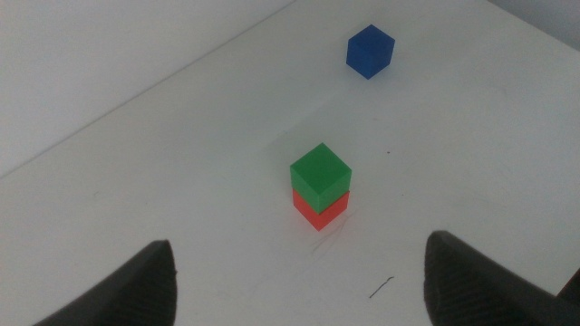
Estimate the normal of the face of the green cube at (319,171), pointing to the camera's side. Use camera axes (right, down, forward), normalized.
x=-0.06, y=-0.43, z=-0.90
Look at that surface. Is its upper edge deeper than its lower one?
Yes
